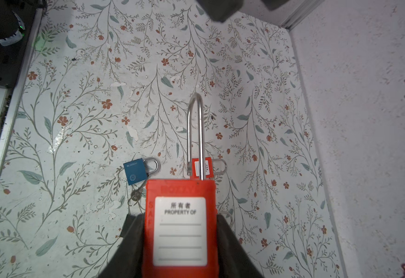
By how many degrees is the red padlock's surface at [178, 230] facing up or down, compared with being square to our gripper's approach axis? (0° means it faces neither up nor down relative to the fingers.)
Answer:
Up by 39°
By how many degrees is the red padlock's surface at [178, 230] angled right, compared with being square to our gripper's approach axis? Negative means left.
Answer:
2
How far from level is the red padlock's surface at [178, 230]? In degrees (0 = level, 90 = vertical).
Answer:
16°
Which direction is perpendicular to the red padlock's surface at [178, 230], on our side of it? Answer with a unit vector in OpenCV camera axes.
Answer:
x=0.17, y=-0.19, z=-0.97
